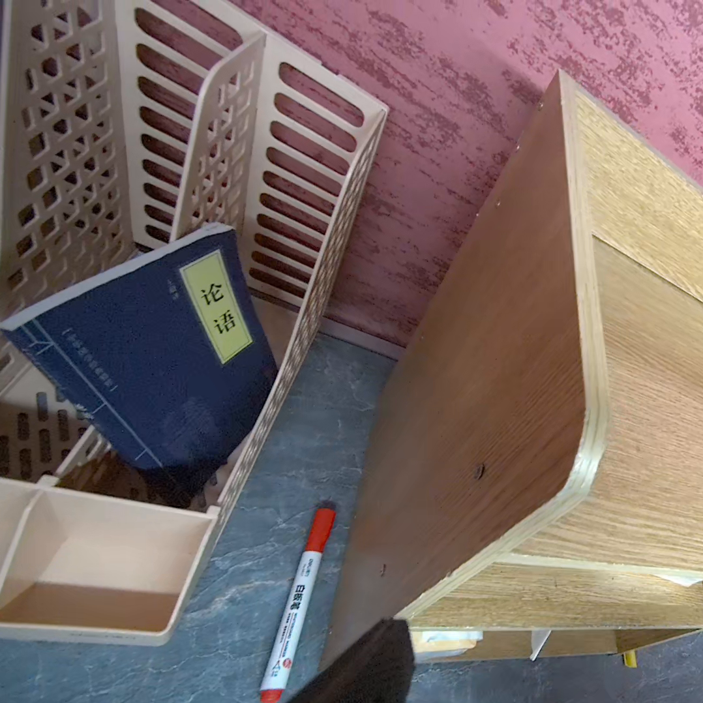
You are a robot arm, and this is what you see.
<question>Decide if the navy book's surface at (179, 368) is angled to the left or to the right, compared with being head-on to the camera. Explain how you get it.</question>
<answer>Normal (right, down, forward): [0.82, 0.29, -0.48]
Result: right</answer>
